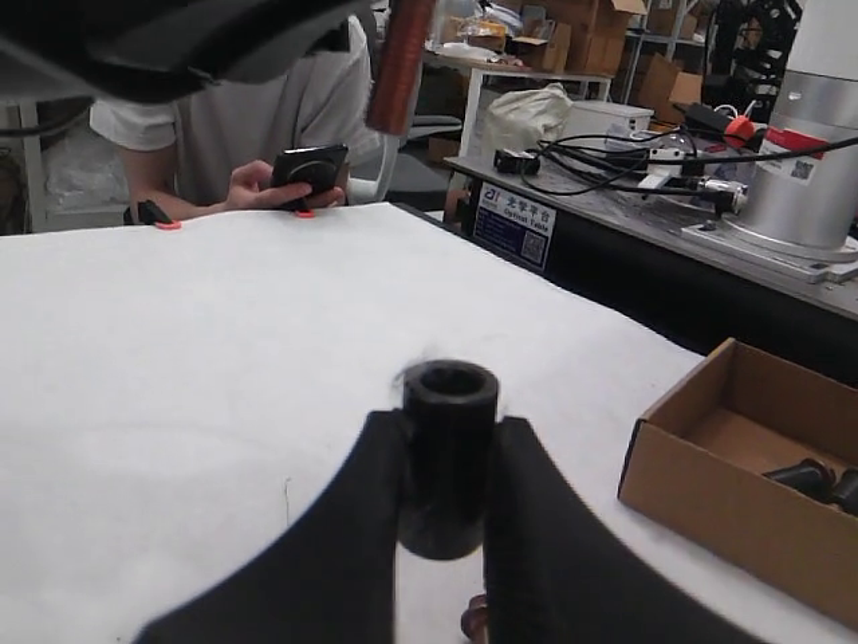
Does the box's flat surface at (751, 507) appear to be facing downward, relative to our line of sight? Yes.
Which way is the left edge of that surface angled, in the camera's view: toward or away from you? Away.
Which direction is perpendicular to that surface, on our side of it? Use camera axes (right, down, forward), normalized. (-0.62, 0.25, -0.74)
